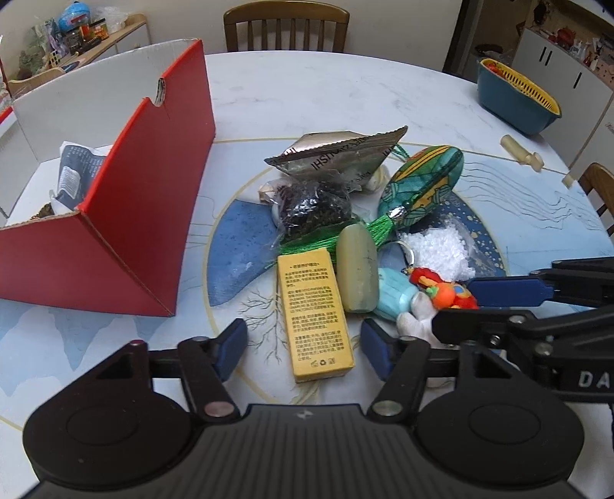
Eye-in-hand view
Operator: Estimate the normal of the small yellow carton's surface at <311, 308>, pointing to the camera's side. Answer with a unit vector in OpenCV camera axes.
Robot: (0.04, -0.54, -0.84)
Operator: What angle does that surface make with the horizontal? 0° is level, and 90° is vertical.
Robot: 2°
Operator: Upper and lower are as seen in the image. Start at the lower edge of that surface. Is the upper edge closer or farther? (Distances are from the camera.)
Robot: farther
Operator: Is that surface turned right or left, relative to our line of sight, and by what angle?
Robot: right by 3°
